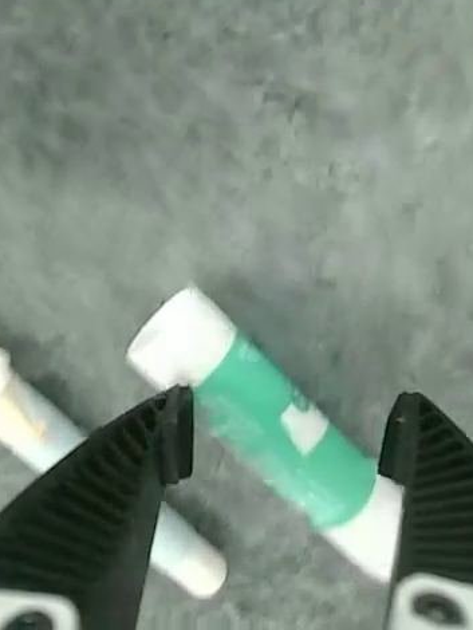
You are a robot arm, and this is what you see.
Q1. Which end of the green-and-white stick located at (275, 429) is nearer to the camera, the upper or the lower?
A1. The upper end.

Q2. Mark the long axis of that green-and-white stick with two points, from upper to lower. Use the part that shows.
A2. (159, 308) and (404, 564)

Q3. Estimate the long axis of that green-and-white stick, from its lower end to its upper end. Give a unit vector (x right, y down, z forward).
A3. (-0.66, -0.72, -0.20)

